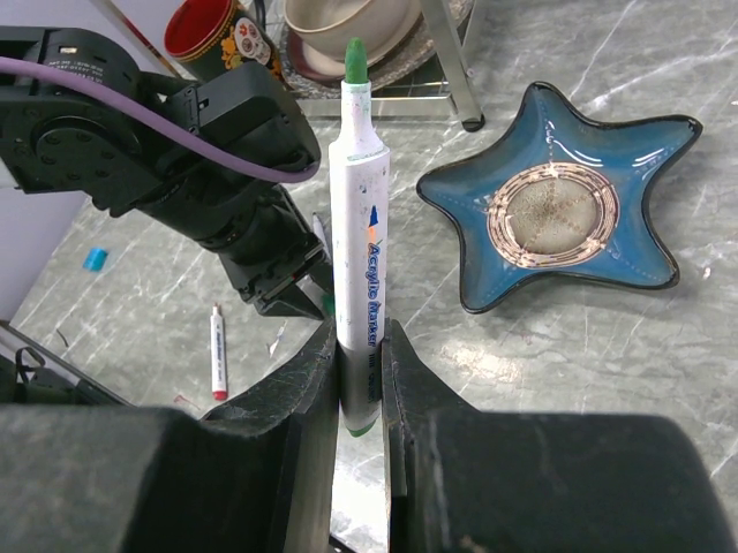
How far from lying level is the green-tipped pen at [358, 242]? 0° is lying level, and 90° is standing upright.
50 degrees
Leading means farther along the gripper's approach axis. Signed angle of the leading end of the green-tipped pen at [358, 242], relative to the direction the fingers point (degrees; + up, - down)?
72
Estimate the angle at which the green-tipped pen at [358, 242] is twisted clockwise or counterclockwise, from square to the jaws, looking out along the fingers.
Clockwise by 1 degree
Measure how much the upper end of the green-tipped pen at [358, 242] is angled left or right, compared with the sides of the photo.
0 degrees
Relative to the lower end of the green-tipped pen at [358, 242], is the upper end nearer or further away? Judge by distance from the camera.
Nearer
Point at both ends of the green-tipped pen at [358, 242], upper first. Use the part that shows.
[357, 38] and [360, 434]
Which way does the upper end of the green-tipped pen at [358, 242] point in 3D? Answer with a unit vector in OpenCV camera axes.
[0.01, -0.84, -0.54]
